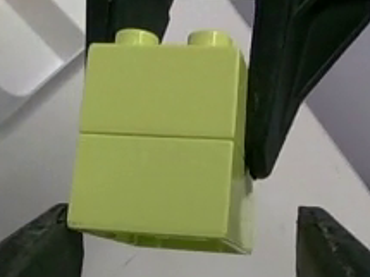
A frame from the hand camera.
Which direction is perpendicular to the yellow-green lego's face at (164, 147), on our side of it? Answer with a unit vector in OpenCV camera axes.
x=-0.22, y=-0.19, z=-0.96
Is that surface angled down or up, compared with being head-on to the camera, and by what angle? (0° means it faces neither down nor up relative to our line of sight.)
Up by 11 deg.
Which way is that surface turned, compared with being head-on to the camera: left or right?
Left.
